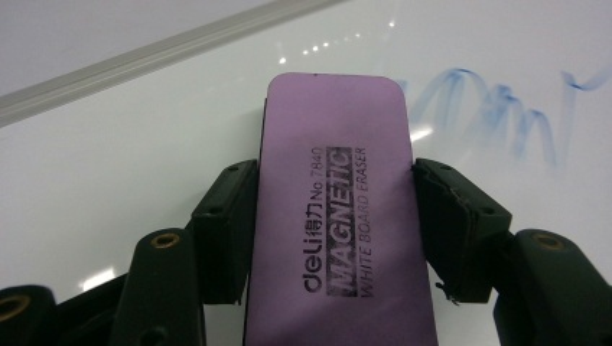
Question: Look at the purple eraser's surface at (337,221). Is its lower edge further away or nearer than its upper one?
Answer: nearer

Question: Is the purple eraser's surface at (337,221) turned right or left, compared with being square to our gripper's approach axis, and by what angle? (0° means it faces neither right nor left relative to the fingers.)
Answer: 2 degrees right

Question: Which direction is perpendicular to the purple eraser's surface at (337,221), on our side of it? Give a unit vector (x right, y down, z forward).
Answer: (0.03, -0.44, -0.90)

